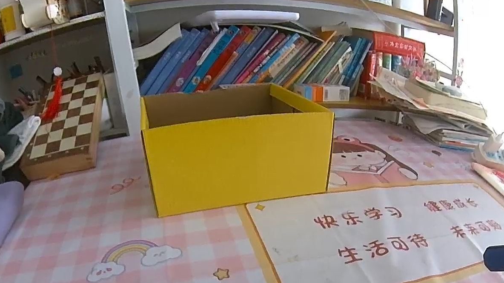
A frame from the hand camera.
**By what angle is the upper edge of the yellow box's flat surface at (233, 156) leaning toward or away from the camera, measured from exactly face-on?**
23 degrees toward.

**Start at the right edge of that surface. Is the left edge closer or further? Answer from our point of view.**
Closer.

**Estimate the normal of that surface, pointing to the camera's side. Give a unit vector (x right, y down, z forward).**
x=0.31, y=0.34, z=-0.89

